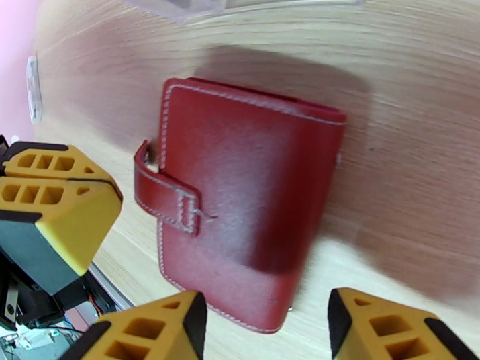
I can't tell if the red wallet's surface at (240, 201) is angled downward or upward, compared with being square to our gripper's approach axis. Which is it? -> Up.
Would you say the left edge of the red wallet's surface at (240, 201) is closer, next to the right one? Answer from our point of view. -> No.
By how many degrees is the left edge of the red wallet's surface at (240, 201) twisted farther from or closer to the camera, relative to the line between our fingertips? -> Farther by 27°.
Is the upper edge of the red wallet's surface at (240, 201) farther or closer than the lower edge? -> Closer.
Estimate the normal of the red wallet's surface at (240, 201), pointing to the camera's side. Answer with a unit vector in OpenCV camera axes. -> x=-0.52, y=0.27, z=-0.81
